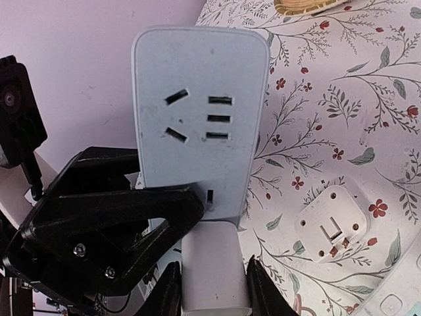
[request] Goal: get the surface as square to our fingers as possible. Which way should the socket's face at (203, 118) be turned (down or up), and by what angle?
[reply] Turn it up by 6 degrees
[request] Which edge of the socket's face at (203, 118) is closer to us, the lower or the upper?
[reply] Upper
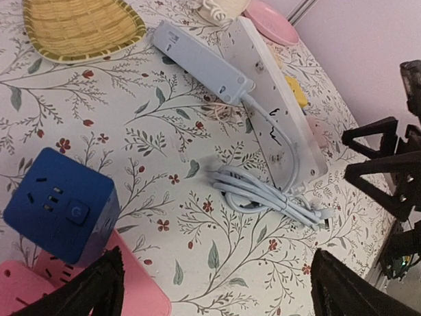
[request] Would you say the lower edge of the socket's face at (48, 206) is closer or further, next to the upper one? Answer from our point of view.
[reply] Closer
